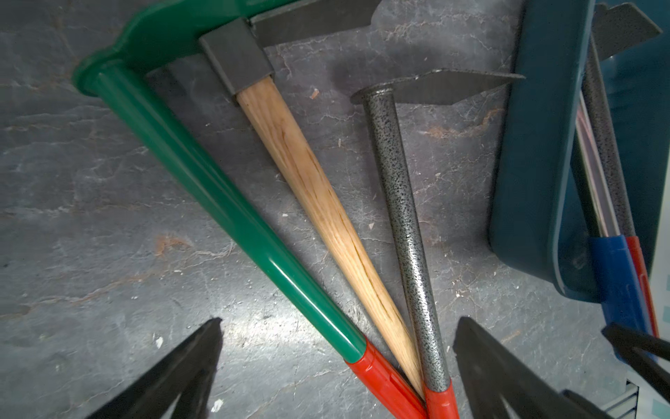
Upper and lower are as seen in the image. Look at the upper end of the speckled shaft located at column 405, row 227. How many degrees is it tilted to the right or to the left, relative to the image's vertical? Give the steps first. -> Ends: upper column 377, row 89; lower column 439, row 391
Result: left by 12°
